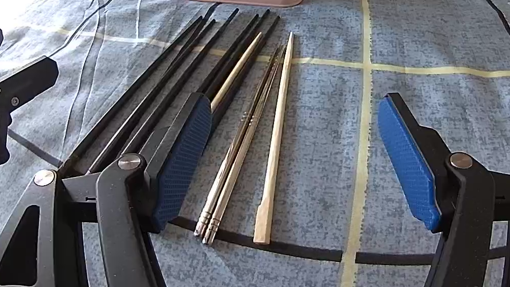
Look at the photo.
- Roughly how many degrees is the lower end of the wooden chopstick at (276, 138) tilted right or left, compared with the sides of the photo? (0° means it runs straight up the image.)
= Left by 8°.
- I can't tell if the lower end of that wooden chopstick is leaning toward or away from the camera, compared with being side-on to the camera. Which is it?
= Toward.
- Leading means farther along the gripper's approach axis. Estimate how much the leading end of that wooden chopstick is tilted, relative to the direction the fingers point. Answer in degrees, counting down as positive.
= -19
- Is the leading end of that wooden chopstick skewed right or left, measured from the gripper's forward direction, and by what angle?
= Right by 5°.
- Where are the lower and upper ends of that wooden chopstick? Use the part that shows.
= (261, 243) and (291, 32)
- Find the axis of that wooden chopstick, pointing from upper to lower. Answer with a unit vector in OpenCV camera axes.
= x=-0.16, y=0.82, z=-0.54
